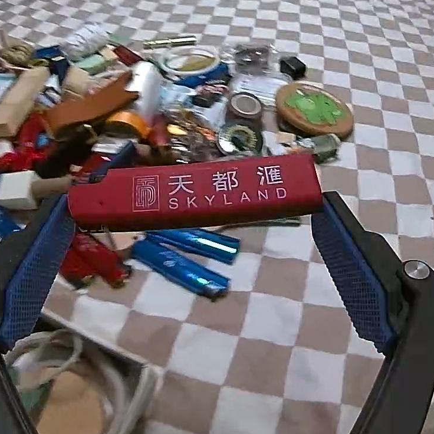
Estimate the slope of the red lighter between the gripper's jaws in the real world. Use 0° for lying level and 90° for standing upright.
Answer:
2 degrees
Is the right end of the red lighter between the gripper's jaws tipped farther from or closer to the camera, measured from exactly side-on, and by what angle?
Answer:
0 degrees
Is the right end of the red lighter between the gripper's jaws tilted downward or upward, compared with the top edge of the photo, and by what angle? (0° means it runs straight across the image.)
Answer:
6 degrees upward
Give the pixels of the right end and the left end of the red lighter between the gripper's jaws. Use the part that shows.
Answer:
(320, 180) and (67, 206)
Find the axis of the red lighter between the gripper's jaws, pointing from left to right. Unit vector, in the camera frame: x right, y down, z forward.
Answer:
[0.99, -0.12, 0.06]
